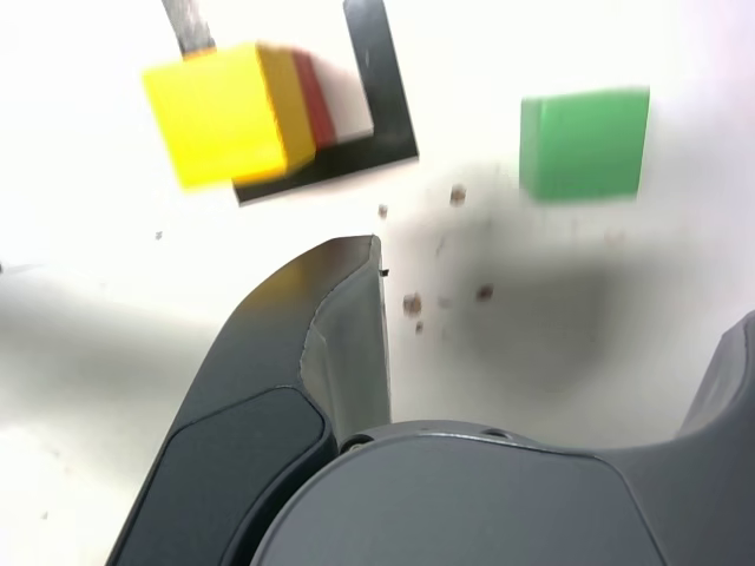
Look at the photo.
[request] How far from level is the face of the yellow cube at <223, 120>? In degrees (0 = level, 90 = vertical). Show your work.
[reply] Normal (right, down, forward): (-0.09, 0.39, -0.92)
Up: (-0.10, 0.40, -0.91)
Result: 1 degree.
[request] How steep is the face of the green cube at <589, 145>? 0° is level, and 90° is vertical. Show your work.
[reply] Normal (right, down, forward): (-0.21, 0.43, -0.88)
Up: (-0.10, 0.40, -0.91)
Result: 7 degrees.
